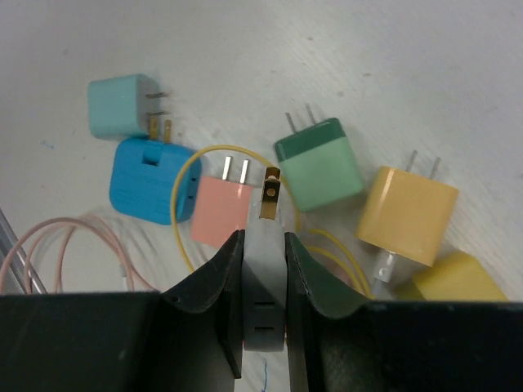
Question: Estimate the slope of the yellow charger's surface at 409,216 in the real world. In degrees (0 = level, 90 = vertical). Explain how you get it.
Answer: Normal (right, down, forward): [-0.26, -0.07, -0.96]
Up: [-0.32, 0.00, -0.95]
Result: 5 deg.

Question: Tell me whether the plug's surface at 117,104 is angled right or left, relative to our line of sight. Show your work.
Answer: Normal (right, down, forward): [-0.29, -0.01, -0.96]
Result: Left.

